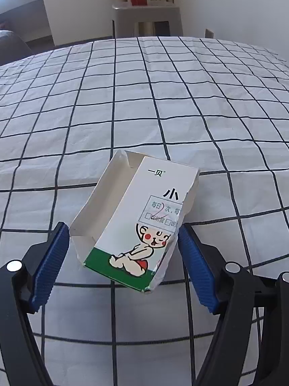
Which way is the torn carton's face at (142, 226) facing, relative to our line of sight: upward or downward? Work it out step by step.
Normal (right, down, forward): [-0.03, -0.41, -0.91]
Result: upward
